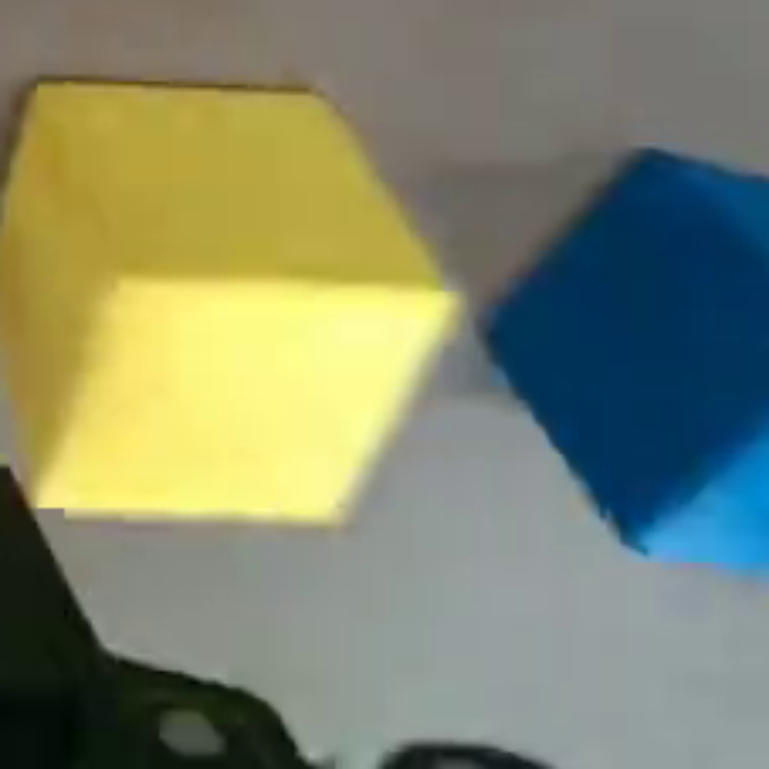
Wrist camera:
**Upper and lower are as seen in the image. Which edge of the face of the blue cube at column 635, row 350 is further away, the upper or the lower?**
Upper

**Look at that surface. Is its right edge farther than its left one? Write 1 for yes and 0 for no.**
0

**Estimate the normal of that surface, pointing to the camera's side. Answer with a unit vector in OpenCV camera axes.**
(-0.75, -0.16, -0.64)

